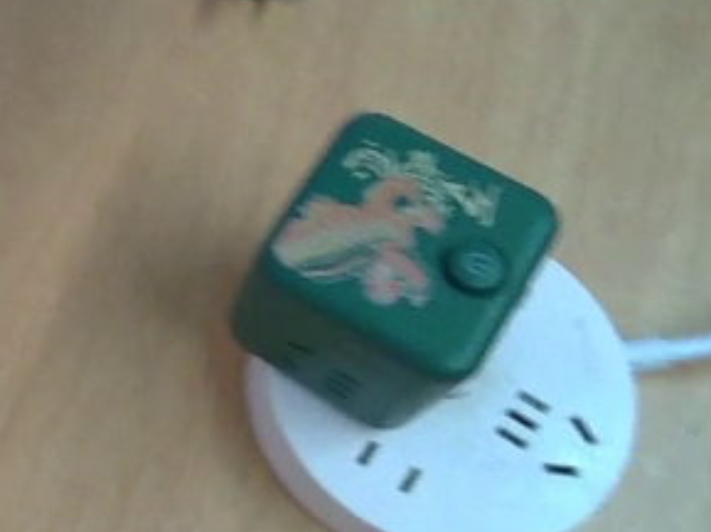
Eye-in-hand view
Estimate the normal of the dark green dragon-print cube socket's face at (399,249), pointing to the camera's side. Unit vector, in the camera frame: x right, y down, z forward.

[0.25, -0.36, -0.90]

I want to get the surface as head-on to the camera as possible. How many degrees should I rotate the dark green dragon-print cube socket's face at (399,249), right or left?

turn it left by 18 degrees

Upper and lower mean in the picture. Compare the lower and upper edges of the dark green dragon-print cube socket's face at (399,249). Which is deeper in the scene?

upper

